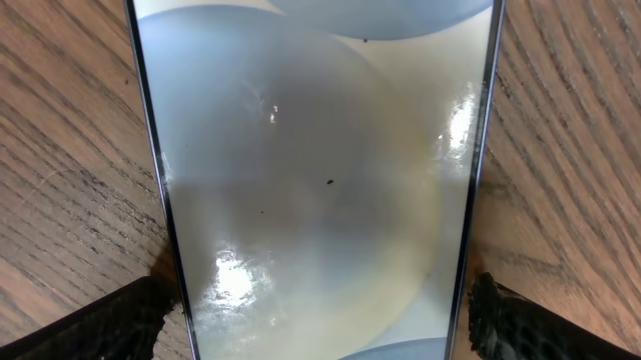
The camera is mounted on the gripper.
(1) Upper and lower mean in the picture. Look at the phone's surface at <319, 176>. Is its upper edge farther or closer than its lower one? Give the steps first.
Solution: Normal (right, down, forward): (0.00, 0.31, -0.95)
Result: closer
